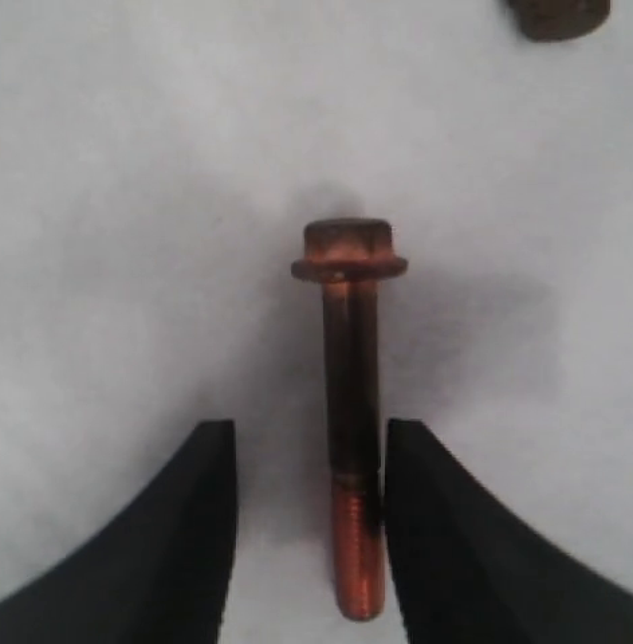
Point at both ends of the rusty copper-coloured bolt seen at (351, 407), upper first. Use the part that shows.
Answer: (343, 218) and (361, 620)
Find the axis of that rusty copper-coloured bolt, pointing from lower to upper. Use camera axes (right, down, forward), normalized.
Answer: [-0.05, -0.95, -0.29]
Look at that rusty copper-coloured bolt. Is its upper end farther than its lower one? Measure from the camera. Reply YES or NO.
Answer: NO
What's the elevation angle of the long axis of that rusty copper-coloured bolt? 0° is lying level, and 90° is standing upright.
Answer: 6 deg
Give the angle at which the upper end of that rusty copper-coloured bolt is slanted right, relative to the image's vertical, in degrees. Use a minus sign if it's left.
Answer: -2
